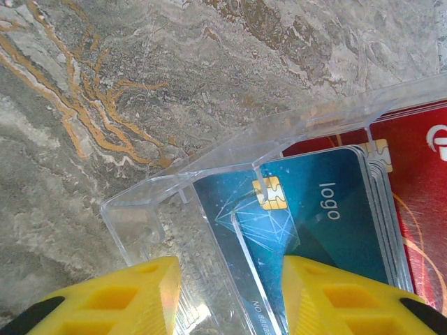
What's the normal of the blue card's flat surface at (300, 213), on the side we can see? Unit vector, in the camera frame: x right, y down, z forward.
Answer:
[-0.47, 0.37, -0.80]
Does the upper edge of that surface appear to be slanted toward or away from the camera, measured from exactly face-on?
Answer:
Toward.
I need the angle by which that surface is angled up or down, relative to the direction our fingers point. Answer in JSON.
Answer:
{"direction": "up", "degrees": 1}
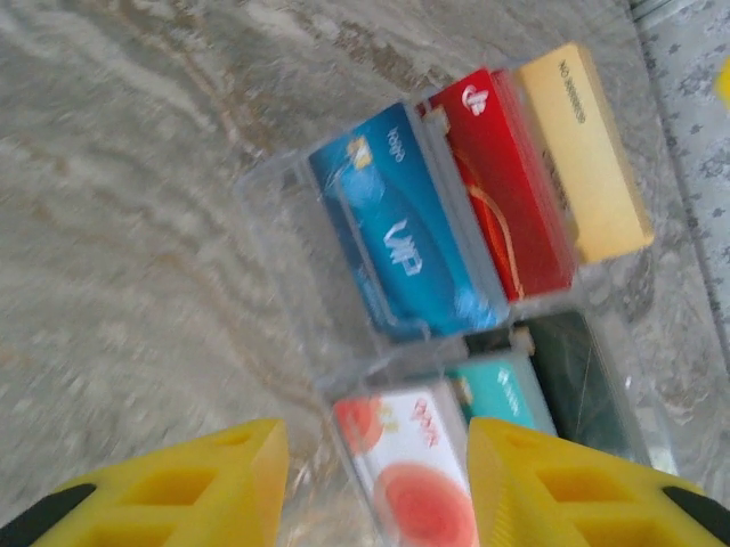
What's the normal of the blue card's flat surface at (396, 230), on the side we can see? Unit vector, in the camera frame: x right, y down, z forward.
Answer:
[-0.54, 0.27, -0.80]
